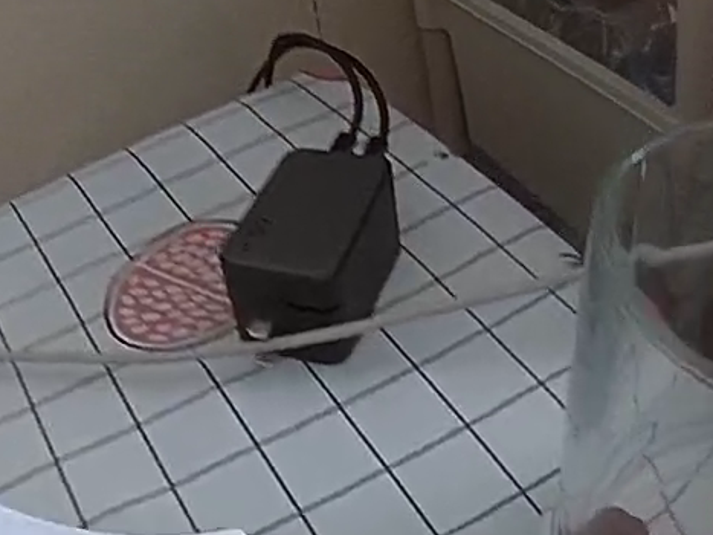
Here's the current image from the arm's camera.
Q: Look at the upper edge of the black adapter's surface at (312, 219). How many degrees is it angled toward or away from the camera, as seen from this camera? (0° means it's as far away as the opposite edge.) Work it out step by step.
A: Normal (right, down, forward): x=-0.07, y=-0.73, z=-0.68
Result: Away by 50°.
